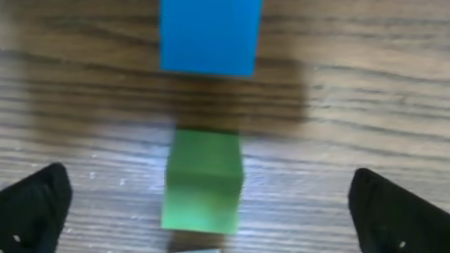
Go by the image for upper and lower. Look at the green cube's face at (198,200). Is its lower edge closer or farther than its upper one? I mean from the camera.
farther

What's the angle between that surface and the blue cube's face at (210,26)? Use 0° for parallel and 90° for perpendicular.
1 degree

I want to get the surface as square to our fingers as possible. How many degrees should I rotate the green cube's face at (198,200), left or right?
turn it 1 degree left

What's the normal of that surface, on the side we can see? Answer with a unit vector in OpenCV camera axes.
[0.05, 0.45, -0.89]

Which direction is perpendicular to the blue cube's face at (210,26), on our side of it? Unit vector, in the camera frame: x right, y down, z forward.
[0.03, 0.45, -0.89]

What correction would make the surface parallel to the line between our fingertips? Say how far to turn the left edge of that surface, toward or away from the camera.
0 degrees

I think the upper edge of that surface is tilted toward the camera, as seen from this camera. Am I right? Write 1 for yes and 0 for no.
1

